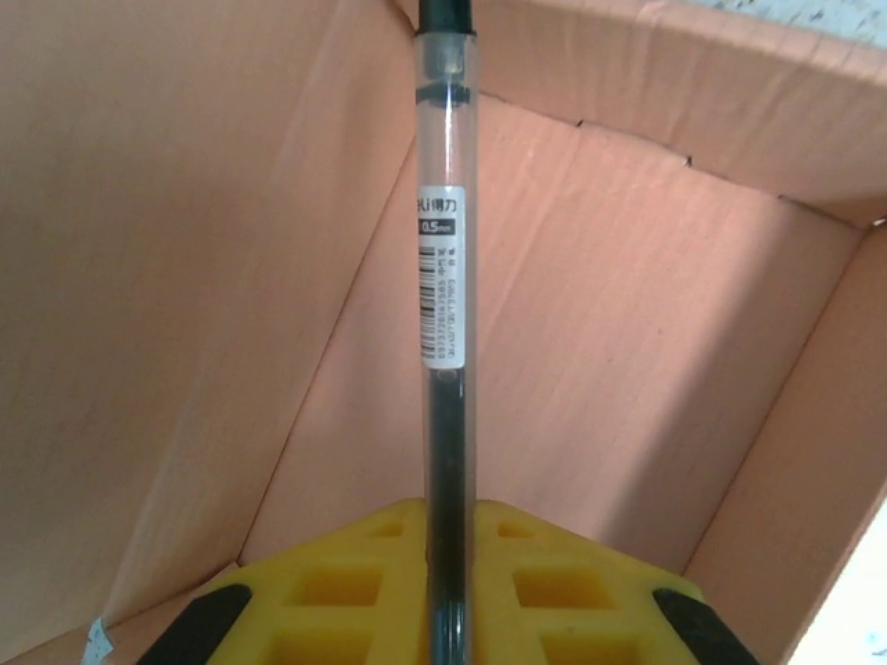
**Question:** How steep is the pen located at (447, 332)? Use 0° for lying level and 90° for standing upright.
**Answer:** 7°

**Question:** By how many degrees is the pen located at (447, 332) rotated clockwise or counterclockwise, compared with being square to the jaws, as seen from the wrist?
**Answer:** CCW by 1°

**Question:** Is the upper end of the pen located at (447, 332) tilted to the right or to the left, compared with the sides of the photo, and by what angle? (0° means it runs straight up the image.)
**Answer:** Left by 1°

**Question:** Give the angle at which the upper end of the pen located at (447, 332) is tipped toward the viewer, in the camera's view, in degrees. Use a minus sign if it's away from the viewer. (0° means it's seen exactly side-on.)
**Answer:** 10

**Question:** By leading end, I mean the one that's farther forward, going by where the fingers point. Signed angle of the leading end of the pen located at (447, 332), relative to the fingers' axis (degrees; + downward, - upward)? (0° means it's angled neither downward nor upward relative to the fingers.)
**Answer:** -70

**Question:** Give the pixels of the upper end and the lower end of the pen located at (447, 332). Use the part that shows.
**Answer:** (442, 0) and (452, 664)

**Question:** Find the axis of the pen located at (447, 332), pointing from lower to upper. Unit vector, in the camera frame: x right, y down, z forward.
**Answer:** [-0.02, -0.99, -0.12]

